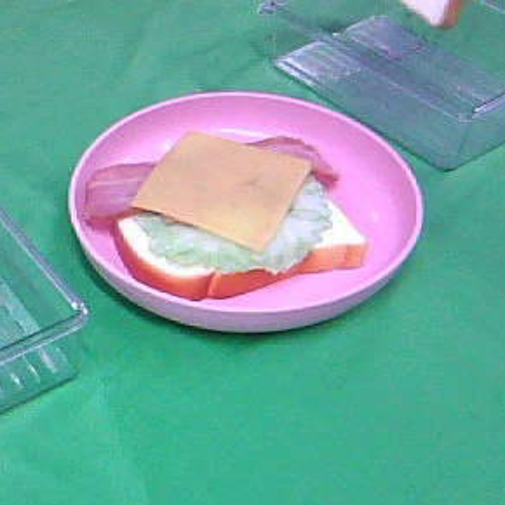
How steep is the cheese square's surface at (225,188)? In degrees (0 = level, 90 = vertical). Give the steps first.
Normal (right, down, forward): [0.10, -0.72, -0.68]
Up: [0.09, -0.75, -0.65]
Result: 2 degrees.
